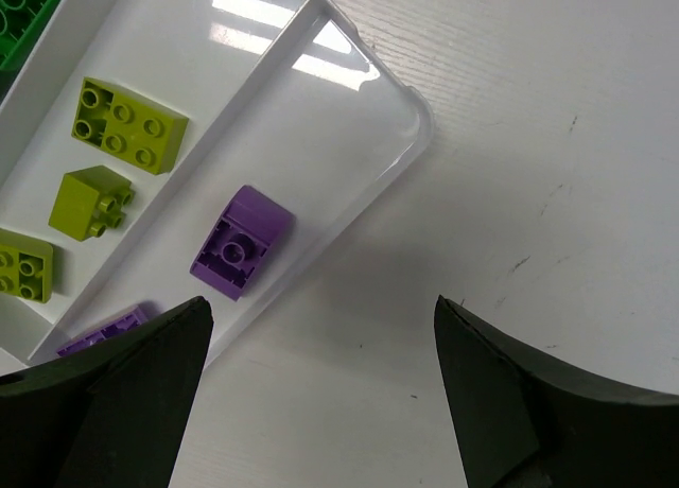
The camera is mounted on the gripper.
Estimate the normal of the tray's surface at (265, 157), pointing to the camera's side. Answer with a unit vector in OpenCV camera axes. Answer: [-0.07, 0.31, -0.95]
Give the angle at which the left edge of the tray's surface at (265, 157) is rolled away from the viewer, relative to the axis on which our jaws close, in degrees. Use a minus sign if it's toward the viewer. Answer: 4
